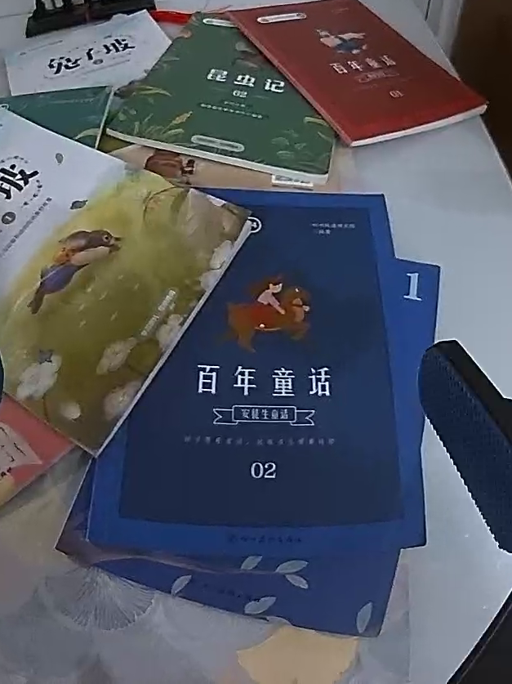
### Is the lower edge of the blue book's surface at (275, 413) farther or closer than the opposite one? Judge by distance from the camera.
closer

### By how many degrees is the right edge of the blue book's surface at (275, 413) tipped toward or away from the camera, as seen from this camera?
away by 5°

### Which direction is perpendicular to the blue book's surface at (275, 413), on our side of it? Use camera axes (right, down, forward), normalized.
[0.05, -0.41, -0.91]

